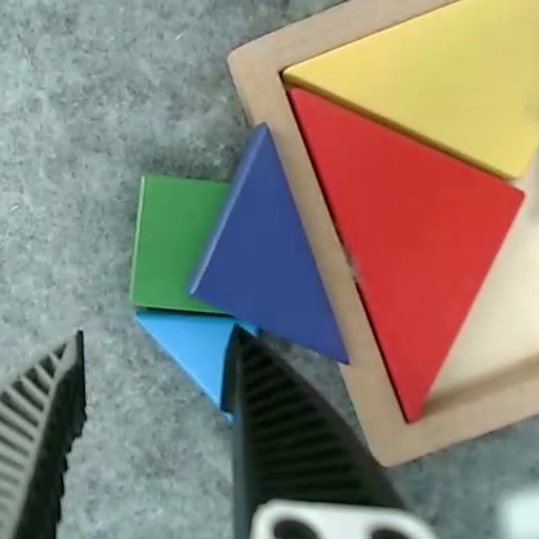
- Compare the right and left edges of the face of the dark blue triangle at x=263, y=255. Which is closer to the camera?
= Left.
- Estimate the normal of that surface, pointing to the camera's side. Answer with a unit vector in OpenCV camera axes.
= x=0.30, y=0.01, z=-0.95
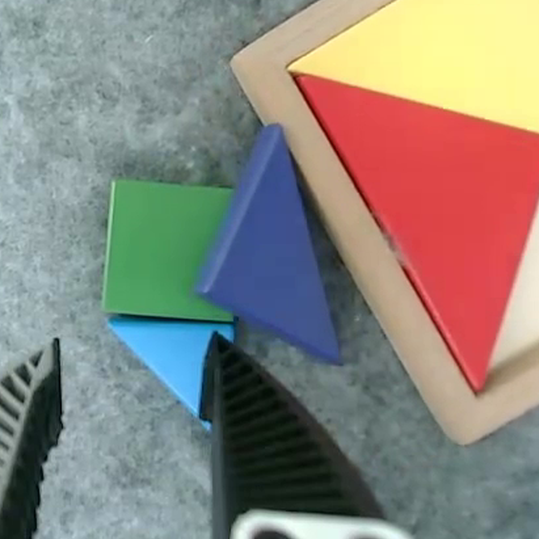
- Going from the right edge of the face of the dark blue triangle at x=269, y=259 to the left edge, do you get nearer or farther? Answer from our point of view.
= Nearer.
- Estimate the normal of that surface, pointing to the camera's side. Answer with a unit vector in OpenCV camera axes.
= x=0.49, y=-0.03, z=-0.87
